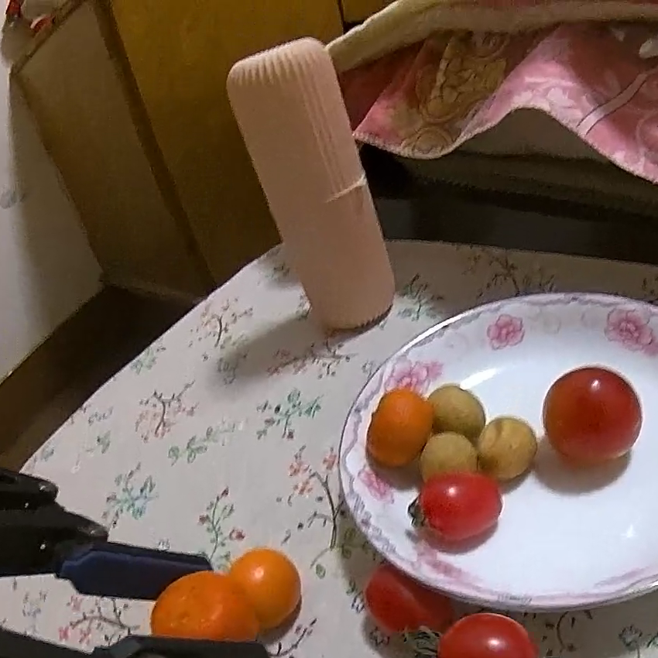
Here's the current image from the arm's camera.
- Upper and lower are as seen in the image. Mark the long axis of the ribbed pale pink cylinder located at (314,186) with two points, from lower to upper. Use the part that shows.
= (363,326) and (269,49)
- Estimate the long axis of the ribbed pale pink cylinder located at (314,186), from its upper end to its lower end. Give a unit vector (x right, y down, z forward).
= [0.33, 0.78, 0.53]
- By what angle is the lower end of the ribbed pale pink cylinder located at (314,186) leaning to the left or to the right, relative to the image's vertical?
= 19 degrees right
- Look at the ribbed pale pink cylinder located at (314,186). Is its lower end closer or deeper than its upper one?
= Deeper
